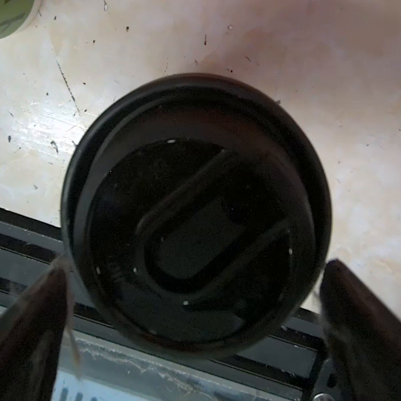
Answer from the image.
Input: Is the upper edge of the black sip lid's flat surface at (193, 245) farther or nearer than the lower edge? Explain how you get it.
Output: Normal (right, down, forward): (-0.06, 0.43, -0.90)
Result: Nearer
